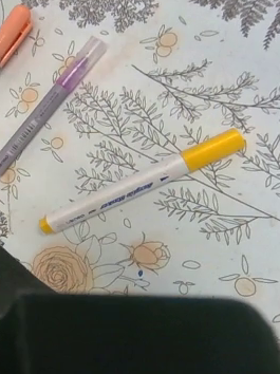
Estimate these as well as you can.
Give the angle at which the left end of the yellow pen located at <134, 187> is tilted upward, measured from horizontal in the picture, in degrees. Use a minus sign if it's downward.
-24
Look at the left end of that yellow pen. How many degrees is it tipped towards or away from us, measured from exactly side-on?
3 degrees away
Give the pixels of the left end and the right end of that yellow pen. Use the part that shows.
<40, 229> and <243, 137>
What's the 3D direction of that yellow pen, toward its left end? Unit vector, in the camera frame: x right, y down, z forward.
[-0.89, 0.45, 0.05]
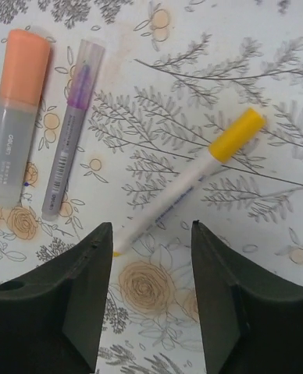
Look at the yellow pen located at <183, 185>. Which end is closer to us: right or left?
right
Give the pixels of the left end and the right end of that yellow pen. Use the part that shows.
<111, 253> and <258, 113>
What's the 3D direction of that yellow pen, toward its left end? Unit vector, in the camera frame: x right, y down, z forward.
[-0.64, 0.64, 0.43]
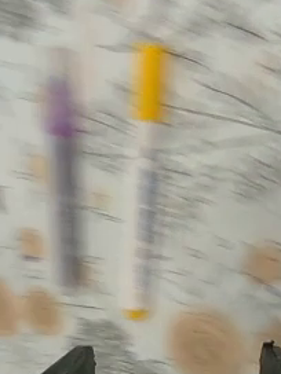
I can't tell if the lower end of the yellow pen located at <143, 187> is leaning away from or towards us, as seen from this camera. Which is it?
away
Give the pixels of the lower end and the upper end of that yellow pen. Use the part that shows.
<134, 319> and <152, 44>
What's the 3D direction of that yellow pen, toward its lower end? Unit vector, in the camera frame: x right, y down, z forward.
[-0.07, 0.97, 0.24]
